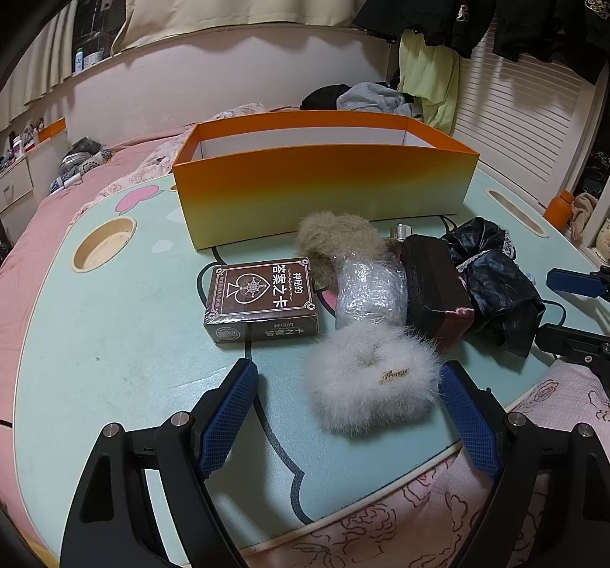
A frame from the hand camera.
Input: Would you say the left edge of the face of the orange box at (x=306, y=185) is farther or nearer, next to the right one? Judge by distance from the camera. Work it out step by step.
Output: Normal (right, down, forward): [0.26, 0.73, -0.64]
Result: Nearer.
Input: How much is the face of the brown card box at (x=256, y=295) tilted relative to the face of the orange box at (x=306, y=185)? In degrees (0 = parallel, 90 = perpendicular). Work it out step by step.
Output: Normal (right, down, forward): [-0.03, -0.65, -0.76]
Other normal: [0.26, 0.73, -0.64]
Result: 90 deg.
